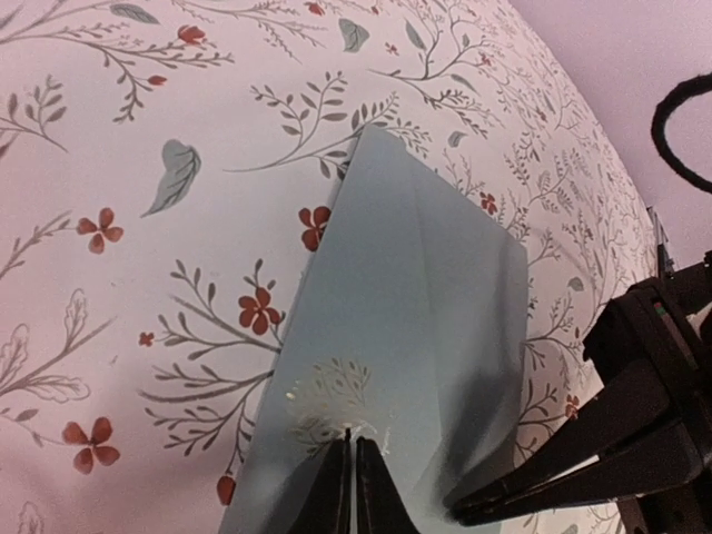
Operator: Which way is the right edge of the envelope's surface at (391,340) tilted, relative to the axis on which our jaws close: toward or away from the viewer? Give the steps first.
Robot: Normal (right, down, forward): (0.53, -0.32, -0.79)
Line between the fingertips: (1.00, 0.00, 0.00)
Result: away
